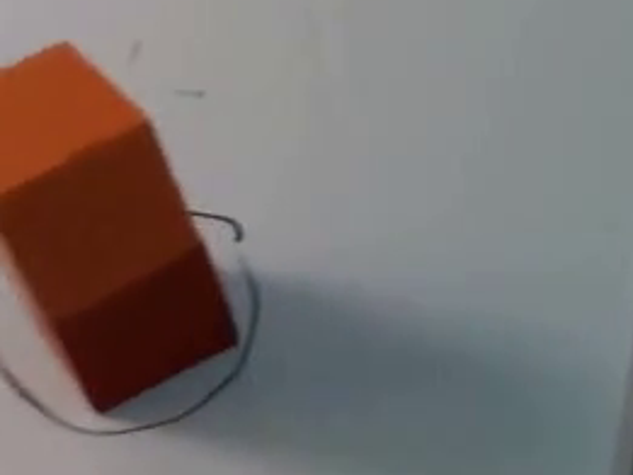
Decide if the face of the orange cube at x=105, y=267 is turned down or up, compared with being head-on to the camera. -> Down
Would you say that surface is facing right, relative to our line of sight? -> Yep
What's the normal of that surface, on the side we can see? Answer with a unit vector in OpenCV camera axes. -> [0.51, 0.56, -0.66]
